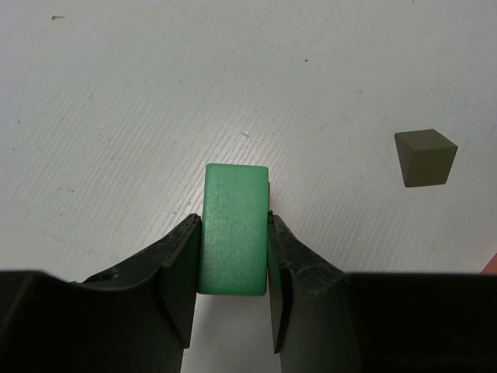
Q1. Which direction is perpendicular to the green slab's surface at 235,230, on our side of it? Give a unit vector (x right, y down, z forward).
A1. (0.05, -0.24, -0.97)

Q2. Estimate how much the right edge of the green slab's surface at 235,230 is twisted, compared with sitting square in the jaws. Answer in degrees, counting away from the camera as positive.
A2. 3

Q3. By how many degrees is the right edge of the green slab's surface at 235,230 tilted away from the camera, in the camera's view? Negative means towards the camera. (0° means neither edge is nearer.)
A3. 0

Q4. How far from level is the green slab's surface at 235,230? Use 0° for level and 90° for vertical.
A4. 3 deg.

